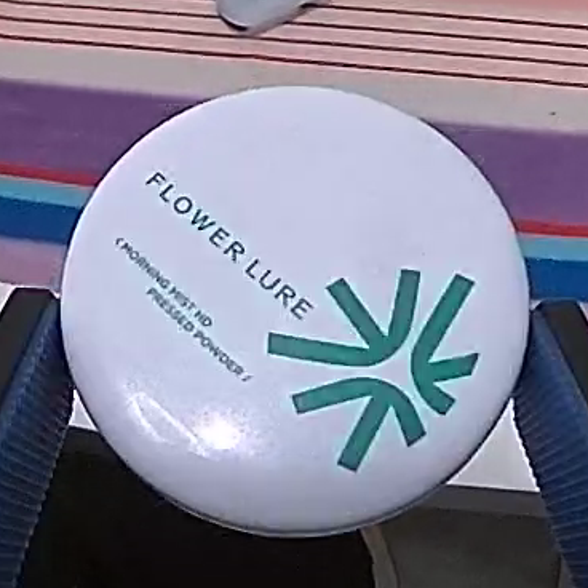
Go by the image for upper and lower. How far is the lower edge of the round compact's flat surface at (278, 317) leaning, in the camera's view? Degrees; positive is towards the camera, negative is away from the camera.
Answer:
16
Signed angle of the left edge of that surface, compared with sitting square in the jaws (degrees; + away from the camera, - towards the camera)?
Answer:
-1
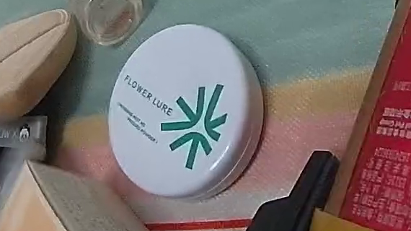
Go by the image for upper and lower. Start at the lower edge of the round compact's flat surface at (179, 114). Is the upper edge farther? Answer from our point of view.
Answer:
Yes
